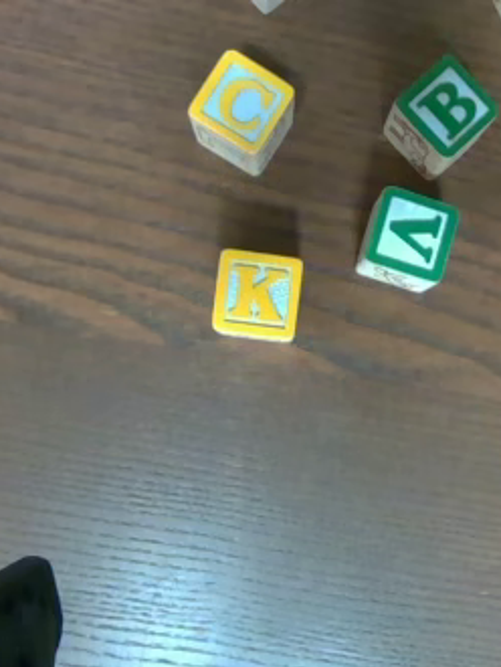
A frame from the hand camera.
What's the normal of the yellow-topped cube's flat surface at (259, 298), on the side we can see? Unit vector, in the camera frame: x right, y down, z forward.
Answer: [-0.06, -0.03, -1.00]
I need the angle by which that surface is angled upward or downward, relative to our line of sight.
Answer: up by 5 degrees
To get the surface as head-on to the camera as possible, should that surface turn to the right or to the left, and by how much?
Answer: turn it right by 2 degrees
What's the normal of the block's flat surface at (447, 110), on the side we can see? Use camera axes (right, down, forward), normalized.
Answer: [-0.05, -0.04, -1.00]
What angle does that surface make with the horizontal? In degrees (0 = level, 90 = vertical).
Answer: 1 degree
